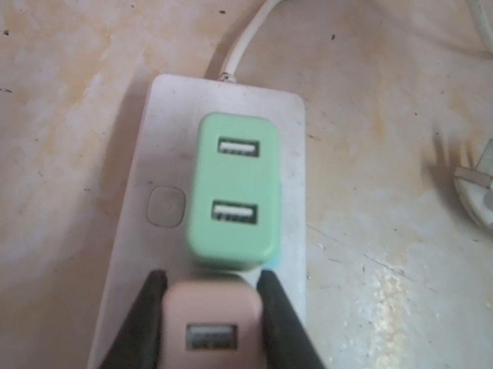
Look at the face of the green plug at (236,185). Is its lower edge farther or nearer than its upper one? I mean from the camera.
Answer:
Nearer.
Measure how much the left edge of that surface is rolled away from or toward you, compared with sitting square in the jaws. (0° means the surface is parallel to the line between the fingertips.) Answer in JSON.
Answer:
{"direction": "toward", "degrees": 3}
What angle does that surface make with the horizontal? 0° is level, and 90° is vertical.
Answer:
2 degrees.
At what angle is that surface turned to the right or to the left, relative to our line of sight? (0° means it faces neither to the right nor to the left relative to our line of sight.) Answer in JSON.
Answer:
{"direction": "right", "degrees": 8}
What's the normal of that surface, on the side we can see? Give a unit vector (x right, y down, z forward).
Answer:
[0.16, -0.24, -0.96]
